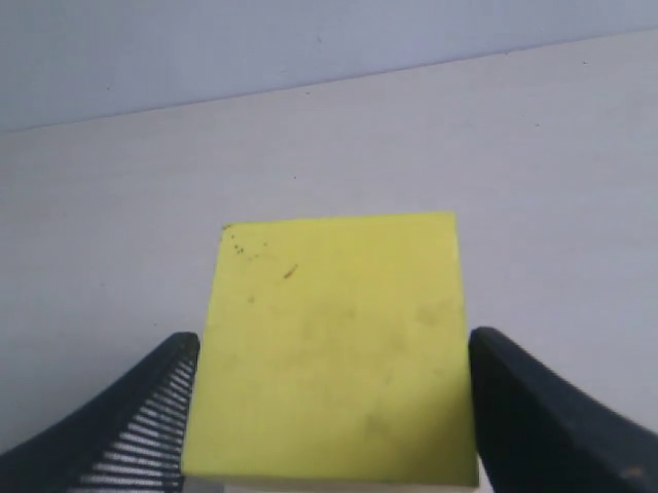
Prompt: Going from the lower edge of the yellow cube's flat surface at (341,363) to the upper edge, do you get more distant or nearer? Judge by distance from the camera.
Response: more distant

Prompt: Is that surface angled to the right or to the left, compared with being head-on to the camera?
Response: left

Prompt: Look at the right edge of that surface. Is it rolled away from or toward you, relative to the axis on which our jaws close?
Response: toward

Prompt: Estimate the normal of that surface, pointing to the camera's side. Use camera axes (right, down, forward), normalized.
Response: (-0.19, -0.49, -0.85)

